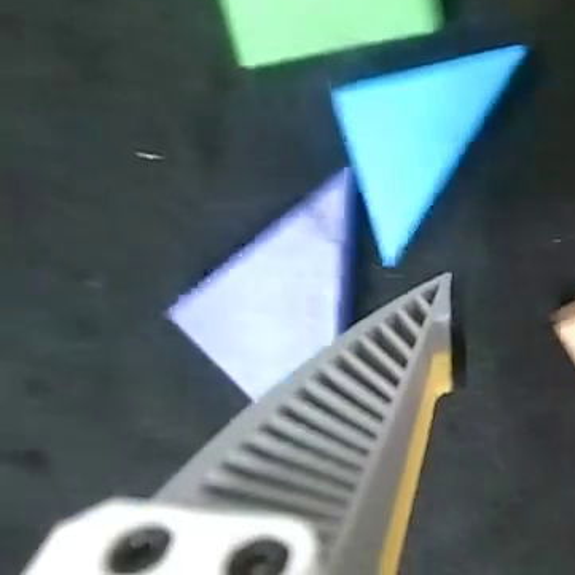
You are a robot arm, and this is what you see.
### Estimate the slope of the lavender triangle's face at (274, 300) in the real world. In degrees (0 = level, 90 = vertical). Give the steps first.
Normal (right, down, forward): x=-0.30, y=0.42, z=-0.86
Up: x=-0.30, y=0.40, z=-0.87
Result: 1°

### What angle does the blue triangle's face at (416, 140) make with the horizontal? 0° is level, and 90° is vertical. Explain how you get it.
Normal (right, down, forward): x=-0.29, y=0.42, z=-0.86
Up: x=-0.30, y=0.40, z=-0.87
Result: 1°

